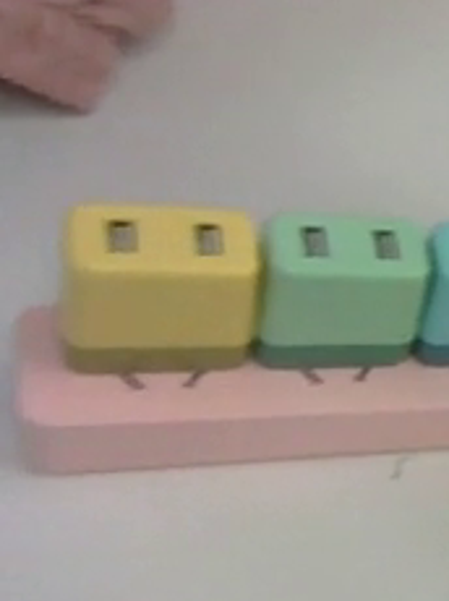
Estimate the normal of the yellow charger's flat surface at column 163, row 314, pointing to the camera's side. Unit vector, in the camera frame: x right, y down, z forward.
x=0.04, y=0.75, z=-0.66

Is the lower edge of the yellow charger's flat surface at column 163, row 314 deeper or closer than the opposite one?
deeper

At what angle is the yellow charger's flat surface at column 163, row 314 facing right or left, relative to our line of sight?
2 degrees right

